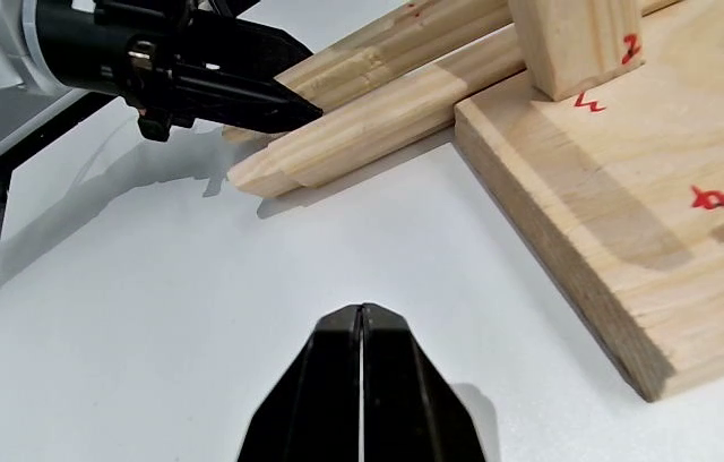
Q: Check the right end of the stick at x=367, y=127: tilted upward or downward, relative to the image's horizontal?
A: Up
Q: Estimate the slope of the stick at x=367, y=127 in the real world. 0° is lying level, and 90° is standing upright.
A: 2 deg
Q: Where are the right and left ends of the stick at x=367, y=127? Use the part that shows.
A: x=520, y=49 and x=237, y=193
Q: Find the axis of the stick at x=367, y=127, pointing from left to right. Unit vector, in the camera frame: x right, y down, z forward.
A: [0.91, -0.41, -0.10]
